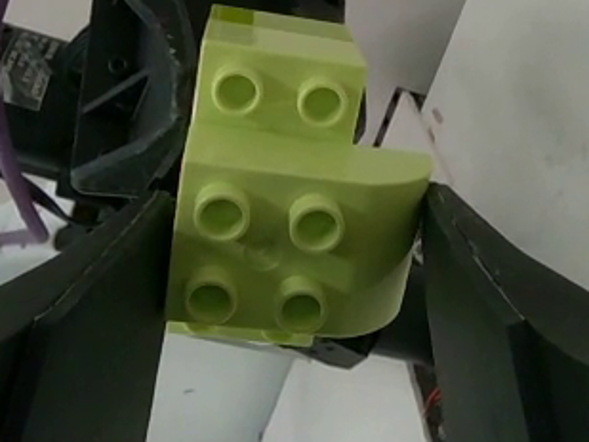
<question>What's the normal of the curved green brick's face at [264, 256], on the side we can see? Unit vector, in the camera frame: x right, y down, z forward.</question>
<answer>x=0.05, y=0.40, z=-0.91</answer>
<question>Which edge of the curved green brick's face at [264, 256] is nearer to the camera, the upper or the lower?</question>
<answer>the upper edge</answer>
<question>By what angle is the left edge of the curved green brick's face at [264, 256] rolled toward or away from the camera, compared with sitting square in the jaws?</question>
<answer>toward the camera by 5 degrees</answer>
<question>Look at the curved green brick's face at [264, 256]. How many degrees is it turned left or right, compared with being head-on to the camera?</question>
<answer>right by 1 degree</answer>
